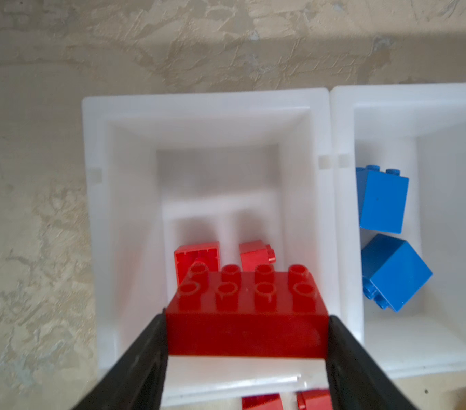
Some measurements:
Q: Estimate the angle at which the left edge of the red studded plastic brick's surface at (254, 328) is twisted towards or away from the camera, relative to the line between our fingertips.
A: 3 deg away
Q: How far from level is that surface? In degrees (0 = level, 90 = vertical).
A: 7 deg
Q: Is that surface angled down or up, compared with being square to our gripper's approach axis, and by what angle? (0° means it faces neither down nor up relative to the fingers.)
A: 21 deg up
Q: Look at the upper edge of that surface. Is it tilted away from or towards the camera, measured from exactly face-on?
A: Towards
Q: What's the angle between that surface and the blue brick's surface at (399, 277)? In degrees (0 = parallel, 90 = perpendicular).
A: 8 deg
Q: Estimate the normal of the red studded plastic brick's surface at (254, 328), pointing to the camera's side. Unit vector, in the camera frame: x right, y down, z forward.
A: (-0.11, 0.12, -0.99)
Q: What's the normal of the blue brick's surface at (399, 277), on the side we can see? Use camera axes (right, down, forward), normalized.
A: (0.00, 0.03, -1.00)
